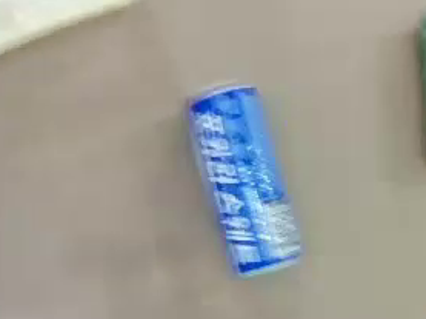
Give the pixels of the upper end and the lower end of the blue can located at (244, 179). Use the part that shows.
(215, 88) and (273, 270)
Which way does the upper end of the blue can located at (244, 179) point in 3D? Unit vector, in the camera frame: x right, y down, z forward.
x=-0.30, y=-0.94, z=0.17
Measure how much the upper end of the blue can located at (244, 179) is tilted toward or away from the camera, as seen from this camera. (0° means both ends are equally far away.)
7 degrees away from the camera
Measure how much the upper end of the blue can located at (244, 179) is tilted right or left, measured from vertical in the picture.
18 degrees left
